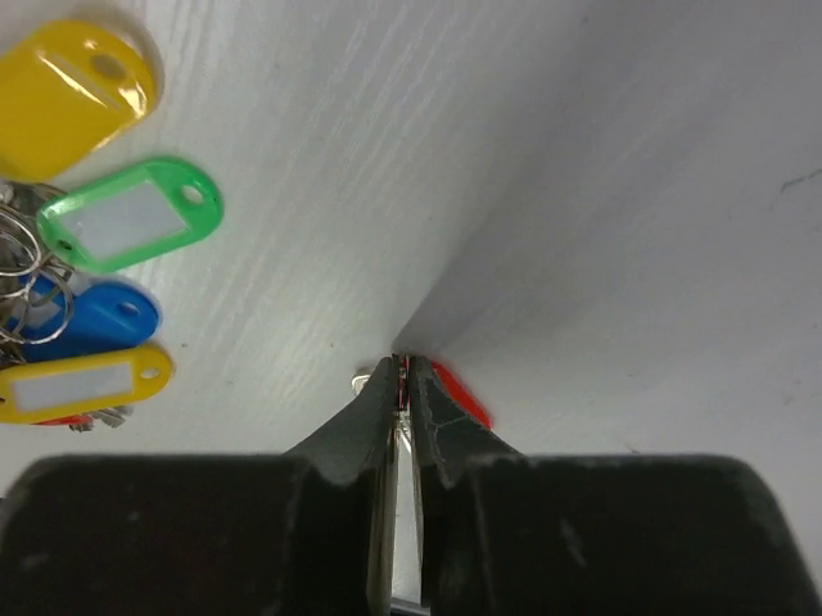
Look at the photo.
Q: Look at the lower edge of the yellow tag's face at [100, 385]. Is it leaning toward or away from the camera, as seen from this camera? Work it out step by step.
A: Normal (right, down, forward): (0.45, 0.60, -0.66)
Result: away
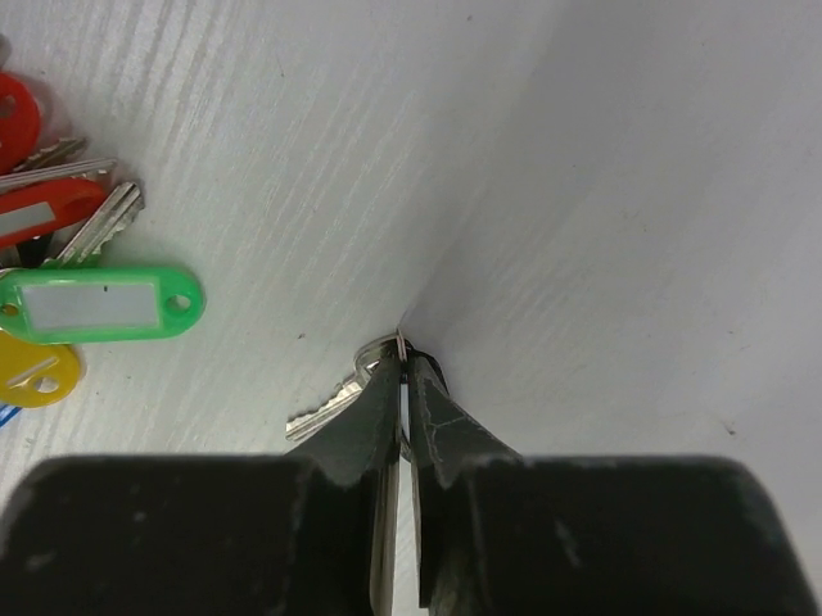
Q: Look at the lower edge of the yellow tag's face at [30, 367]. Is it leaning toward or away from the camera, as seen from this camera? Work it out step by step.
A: Normal (right, down, forward): (0.37, 0.53, -0.77)
Result: away
